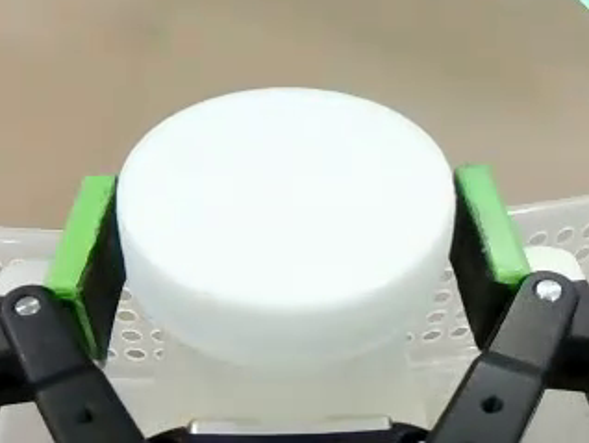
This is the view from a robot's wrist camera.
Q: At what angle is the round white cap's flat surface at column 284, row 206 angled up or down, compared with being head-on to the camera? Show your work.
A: Normal (right, down, forward): (-0.03, -0.74, -0.68)
Result: 49° up
